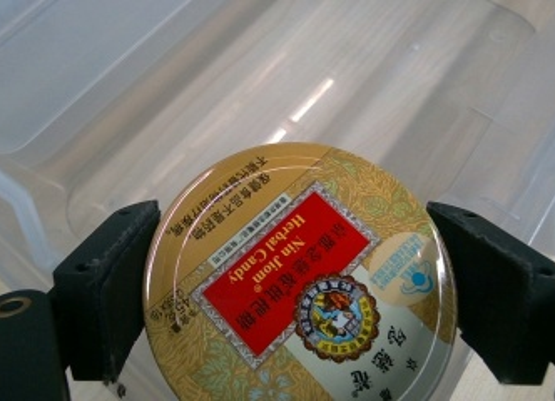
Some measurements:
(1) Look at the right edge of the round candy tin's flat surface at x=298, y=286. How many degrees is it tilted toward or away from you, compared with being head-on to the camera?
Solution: 6° away from me
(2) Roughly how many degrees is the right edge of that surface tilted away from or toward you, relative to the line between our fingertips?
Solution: 1° away from me
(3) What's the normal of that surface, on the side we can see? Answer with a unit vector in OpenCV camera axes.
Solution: (0.06, -0.31, -0.95)
